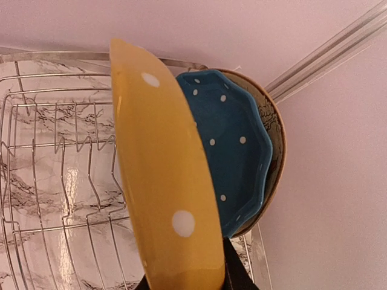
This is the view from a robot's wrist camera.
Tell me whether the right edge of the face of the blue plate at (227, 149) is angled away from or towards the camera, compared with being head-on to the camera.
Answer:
Towards.
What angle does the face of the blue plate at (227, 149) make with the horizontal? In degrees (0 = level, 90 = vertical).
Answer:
76°.
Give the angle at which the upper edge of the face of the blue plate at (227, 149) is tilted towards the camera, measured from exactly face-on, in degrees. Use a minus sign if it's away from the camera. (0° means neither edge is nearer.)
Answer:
1
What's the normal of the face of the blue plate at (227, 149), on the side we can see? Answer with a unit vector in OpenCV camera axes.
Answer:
(-0.70, 0.00, -0.72)
